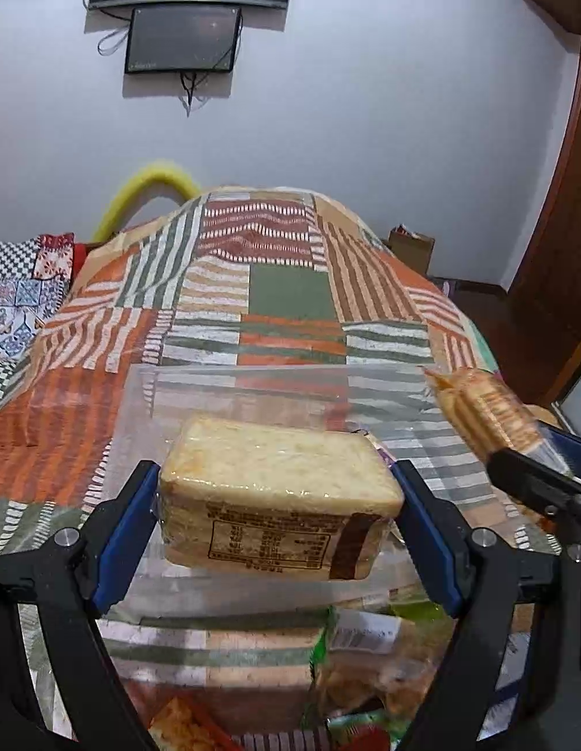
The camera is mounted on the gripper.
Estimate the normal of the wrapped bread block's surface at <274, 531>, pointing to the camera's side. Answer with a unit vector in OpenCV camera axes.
x=0.03, y=0.32, z=-0.95

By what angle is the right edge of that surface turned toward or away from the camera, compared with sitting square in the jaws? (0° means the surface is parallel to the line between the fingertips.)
1° toward

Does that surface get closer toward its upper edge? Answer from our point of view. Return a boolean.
True

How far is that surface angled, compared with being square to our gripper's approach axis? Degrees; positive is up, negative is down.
-3

